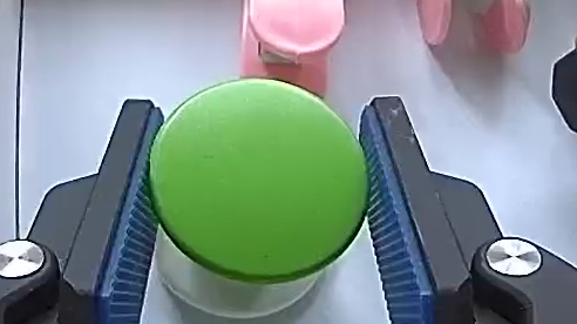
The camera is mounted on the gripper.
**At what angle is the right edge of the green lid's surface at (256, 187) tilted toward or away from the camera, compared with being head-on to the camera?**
away by 6°

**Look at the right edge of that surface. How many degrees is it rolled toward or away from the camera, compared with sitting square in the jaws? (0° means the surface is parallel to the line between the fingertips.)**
away by 5°

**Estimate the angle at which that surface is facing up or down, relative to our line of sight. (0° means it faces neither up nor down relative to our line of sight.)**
up by 18°

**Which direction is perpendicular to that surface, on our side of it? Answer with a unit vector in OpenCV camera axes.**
(0.13, -0.35, -0.93)

